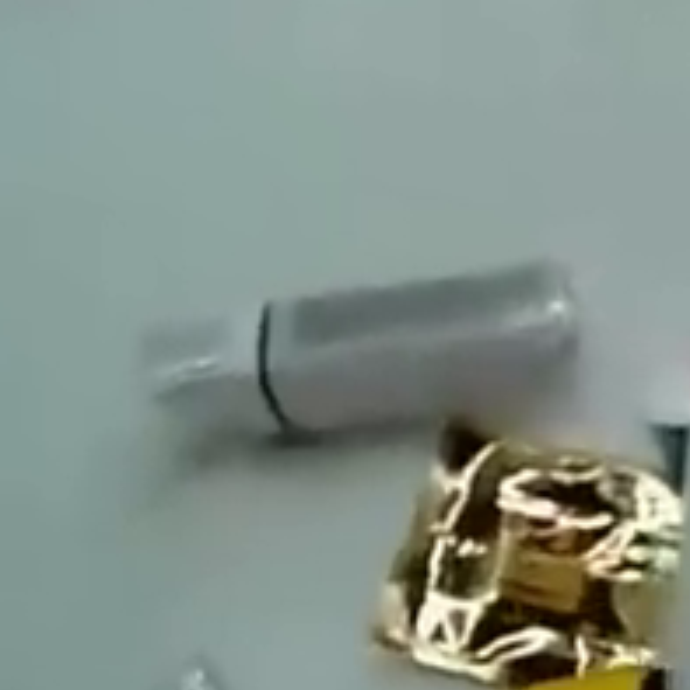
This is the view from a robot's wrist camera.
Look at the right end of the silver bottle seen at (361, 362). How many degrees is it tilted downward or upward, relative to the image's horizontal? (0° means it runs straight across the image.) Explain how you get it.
Ends: right (581, 324); left (147, 403)
Result: Up by 10°.
